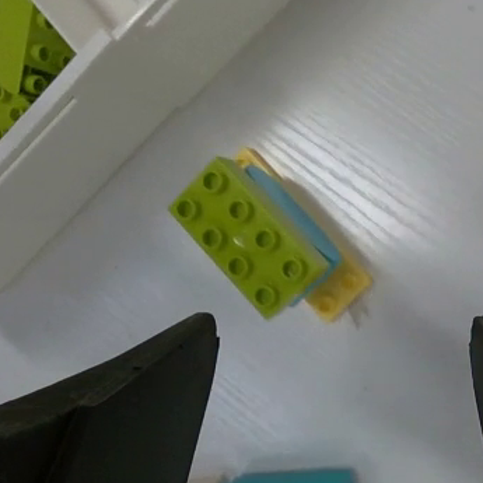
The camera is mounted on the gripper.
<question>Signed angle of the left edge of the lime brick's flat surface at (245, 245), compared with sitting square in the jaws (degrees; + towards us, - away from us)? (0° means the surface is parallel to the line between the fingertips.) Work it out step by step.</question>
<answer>Normal (right, down, forward): [-0.39, 0.03, -0.92]
Line between the fingertips: [0.98, 0.00, -0.22]
Result: -10</answer>
